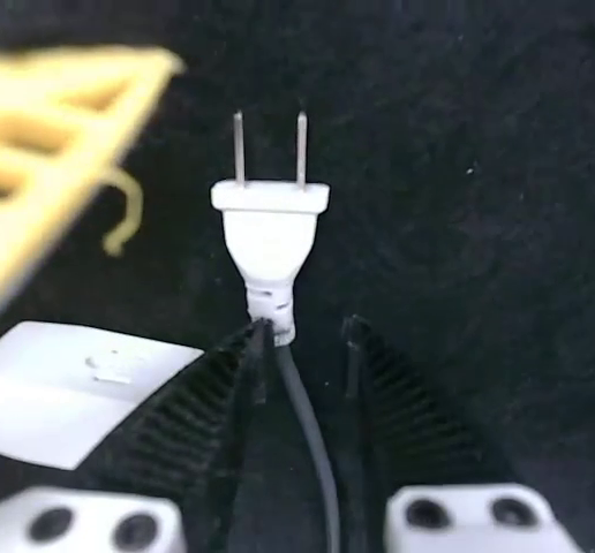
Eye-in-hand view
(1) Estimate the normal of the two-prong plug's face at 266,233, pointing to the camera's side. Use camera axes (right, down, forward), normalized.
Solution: [-0.13, 0.40, -0.91]
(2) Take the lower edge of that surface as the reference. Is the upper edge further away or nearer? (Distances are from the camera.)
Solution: nearer
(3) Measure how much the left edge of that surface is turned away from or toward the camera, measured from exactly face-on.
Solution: 11 degrees away
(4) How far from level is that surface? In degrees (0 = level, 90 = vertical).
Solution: 4 degrees
